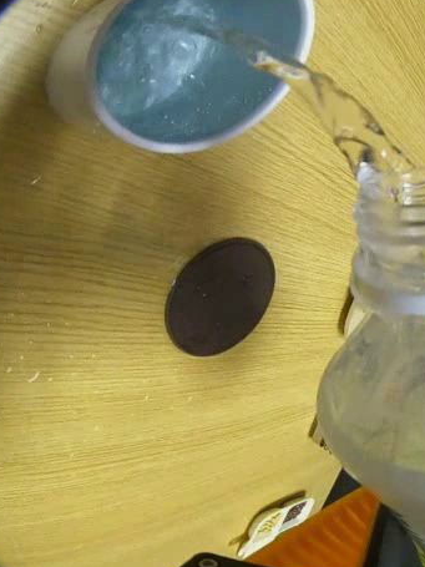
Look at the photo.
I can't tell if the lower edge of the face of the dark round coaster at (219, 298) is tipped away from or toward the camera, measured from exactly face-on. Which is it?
away from the camera
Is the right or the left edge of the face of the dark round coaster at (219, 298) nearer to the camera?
the left edge
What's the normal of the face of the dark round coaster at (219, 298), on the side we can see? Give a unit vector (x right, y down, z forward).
[0.58, 0.42, -0.70]
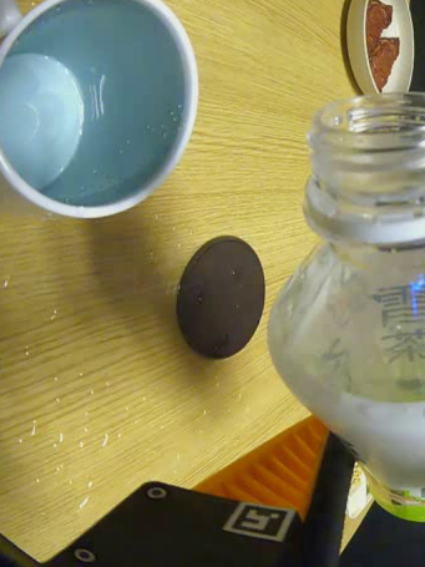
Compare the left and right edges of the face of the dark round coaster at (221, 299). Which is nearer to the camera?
the left edge
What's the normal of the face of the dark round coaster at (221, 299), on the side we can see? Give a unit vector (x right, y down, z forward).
[0.75, 0.13, -0.65]
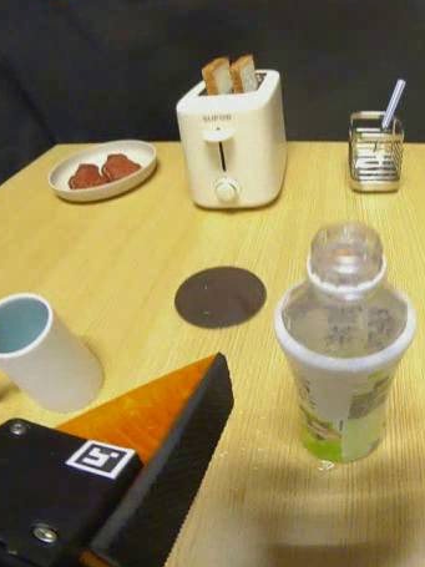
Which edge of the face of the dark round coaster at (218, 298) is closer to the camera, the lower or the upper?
the lower edge
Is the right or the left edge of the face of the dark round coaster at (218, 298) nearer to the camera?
the right edge
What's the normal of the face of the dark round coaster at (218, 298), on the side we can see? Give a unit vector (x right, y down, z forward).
[-0.20, -0.70, -0.68]
